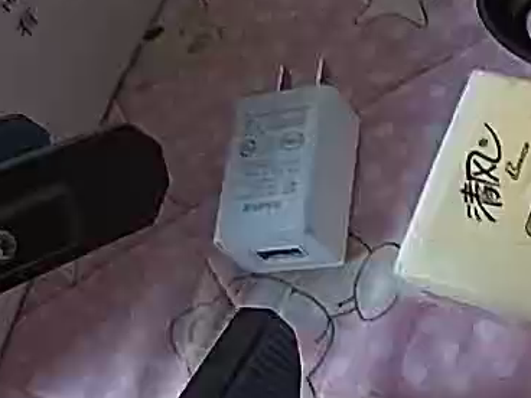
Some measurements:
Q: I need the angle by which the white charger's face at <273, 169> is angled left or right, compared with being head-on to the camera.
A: 35° left.
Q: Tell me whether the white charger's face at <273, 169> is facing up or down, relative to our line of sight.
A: Up.
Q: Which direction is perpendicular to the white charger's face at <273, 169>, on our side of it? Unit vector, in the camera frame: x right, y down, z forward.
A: x=-0.52, y=-0.41, z=-0.75
